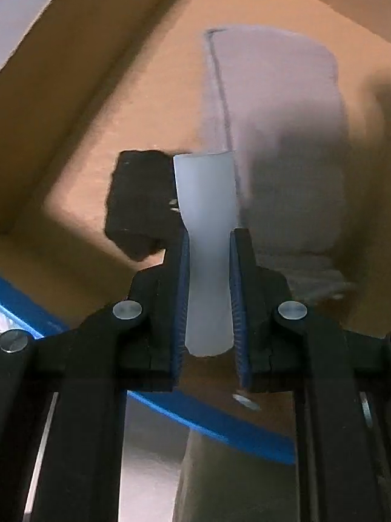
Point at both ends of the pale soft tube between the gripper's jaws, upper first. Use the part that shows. (204, 153) and (214, 356)
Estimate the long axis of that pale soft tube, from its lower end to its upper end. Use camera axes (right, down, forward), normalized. [-0.05, -0.96, -0.29]
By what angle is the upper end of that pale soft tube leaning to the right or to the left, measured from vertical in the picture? Left by 3 degrees
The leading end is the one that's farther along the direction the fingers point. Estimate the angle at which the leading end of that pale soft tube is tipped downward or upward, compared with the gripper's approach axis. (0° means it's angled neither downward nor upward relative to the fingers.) Up by 73 degrees
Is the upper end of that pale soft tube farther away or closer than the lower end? Closer
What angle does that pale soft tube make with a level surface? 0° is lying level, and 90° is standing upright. 13 degrees
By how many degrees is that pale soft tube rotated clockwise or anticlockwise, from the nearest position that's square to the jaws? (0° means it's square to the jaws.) Anticlockwise by 3 degrees
